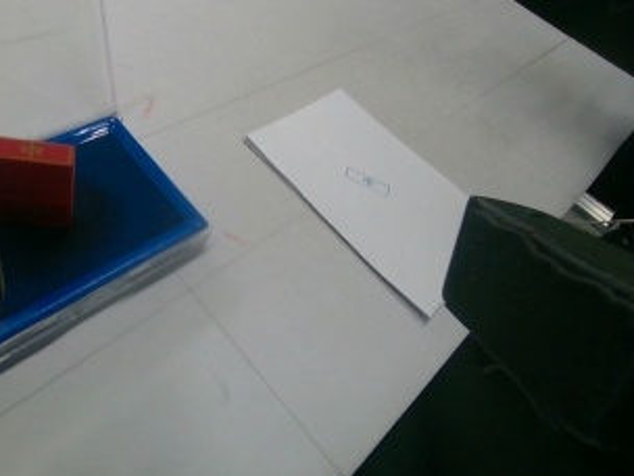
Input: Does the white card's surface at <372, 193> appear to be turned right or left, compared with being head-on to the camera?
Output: Right.
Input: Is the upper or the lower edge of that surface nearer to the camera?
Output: The lower edge.
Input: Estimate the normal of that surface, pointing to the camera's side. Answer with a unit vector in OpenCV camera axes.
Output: (0.44, -0.53, -0.72)
